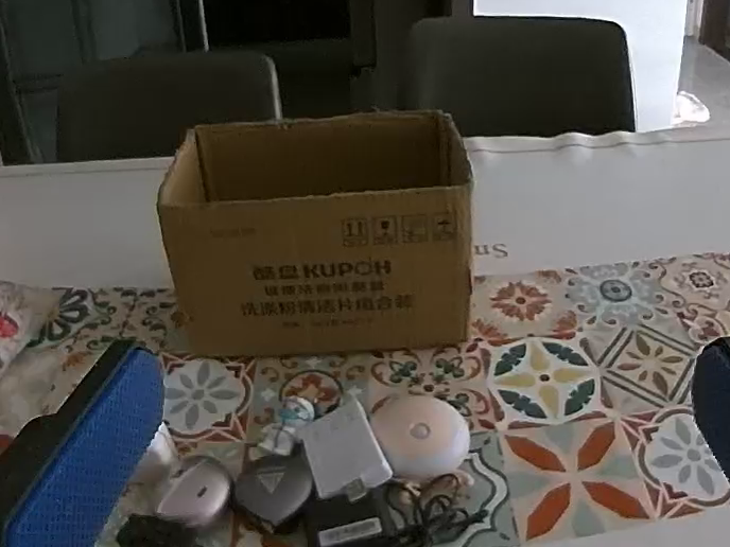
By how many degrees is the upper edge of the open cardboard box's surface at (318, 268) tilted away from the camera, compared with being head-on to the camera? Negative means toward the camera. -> -37
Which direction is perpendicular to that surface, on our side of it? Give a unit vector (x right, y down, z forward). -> x=0.04, y=0.60, z=-0.80
